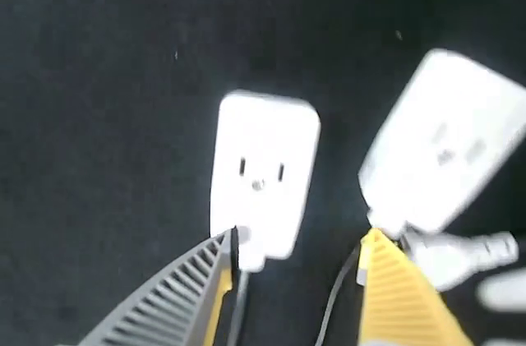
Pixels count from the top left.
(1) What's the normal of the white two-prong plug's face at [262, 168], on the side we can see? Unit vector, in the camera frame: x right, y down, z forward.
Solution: [0.01, 0.35, -0.94]
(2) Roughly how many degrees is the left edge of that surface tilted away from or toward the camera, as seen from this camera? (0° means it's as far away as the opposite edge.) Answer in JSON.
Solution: {"direction": "toward", "degrees": 1}
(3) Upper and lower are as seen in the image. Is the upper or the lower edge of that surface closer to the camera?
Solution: upper
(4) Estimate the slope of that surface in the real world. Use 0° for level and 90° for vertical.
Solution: 2°
